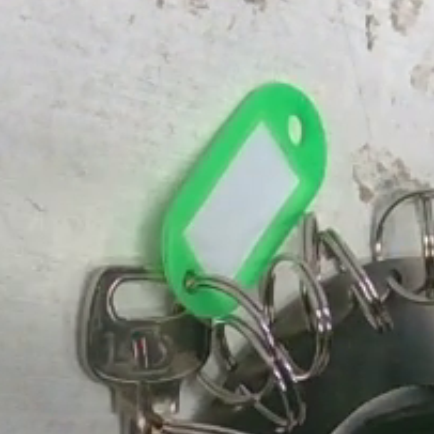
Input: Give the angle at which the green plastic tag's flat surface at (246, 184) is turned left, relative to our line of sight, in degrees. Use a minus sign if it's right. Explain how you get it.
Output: Normal (right, down, forward): [0.62, -0.05, -0.78]
Result: -40
